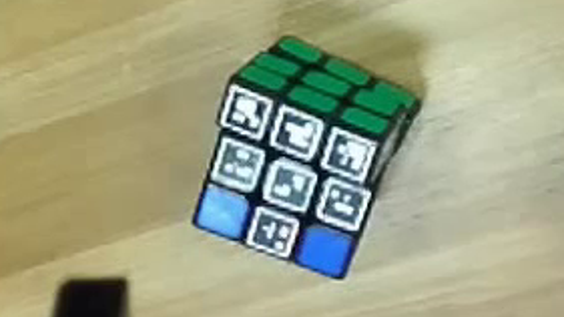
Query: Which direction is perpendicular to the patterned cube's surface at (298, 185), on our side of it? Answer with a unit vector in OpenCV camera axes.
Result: (-0.23, 0.30, -0.92)
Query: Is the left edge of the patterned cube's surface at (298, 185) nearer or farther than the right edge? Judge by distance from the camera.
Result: Farther
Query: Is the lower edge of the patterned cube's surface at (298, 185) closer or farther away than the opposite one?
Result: Farther away
